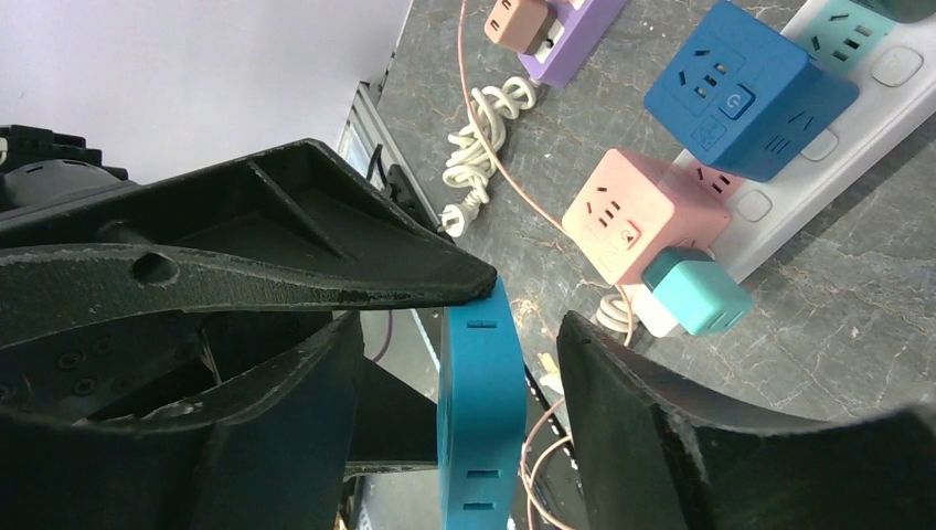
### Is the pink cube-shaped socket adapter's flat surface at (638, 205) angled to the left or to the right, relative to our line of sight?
Left.

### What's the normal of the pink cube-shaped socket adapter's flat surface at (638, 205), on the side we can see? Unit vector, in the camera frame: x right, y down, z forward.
(-0.81, -0.02, -0.58)

